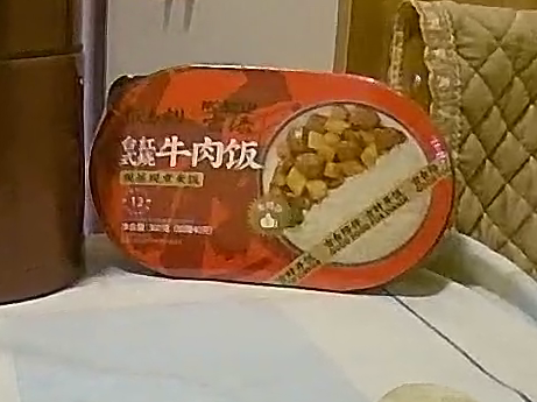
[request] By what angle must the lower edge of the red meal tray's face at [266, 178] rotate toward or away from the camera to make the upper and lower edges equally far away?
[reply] turn it 5° away from the camera
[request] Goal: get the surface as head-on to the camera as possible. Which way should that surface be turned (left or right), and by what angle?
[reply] turn it 5° right
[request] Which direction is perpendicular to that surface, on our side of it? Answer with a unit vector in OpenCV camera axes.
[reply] (-0.08, -0.06, -0.99)
